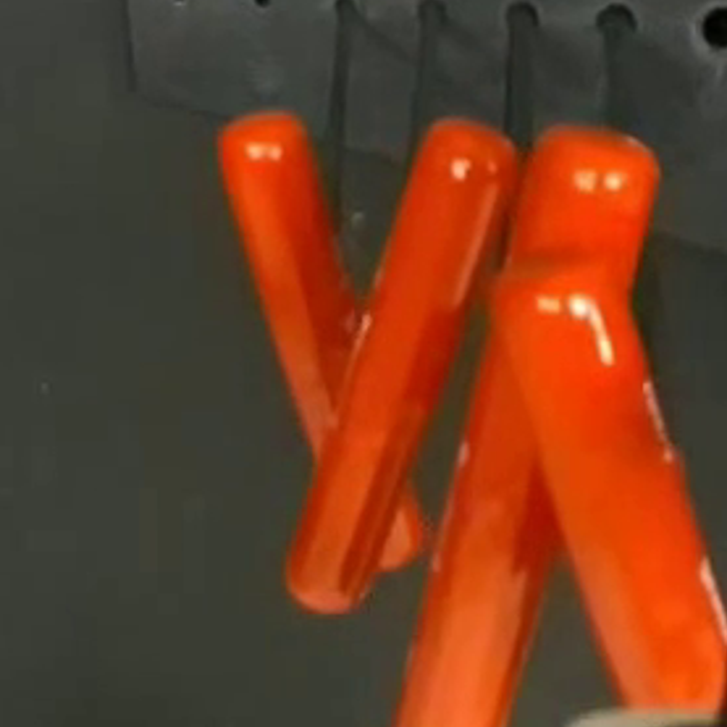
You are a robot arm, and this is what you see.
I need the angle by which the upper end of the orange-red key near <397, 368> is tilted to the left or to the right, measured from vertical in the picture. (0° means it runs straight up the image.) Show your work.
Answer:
Ends: upper <481, 126>; lower <314, 608>
Result: Right by 19°.
